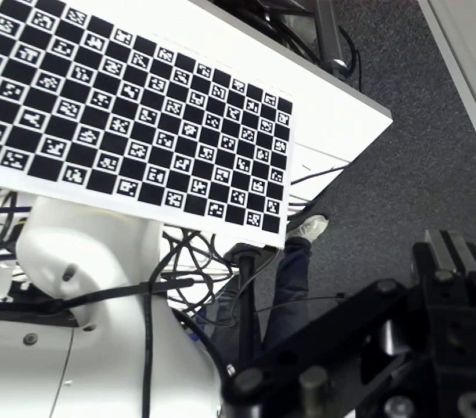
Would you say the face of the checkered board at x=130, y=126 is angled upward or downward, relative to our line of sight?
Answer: Up
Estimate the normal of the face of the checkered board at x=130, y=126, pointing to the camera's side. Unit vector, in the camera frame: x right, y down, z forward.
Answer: (0.34, -0.33, -0.88)
